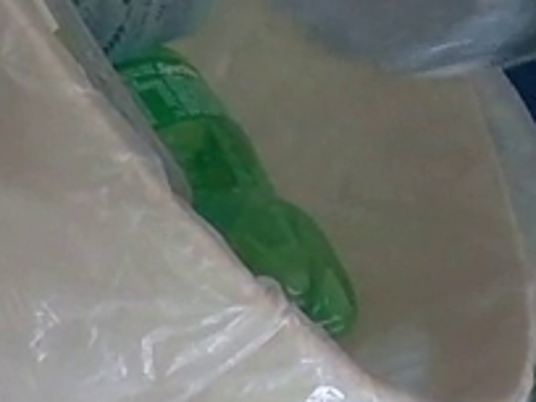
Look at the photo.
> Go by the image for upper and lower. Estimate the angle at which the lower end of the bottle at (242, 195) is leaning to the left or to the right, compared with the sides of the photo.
Right by 37 degrees.
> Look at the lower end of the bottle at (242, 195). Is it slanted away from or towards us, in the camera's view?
Towards.
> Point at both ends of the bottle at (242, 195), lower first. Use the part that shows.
(346, 333) and (134, 52)
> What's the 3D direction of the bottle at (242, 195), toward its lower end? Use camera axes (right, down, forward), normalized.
(0.57, 0.72, -0.39)
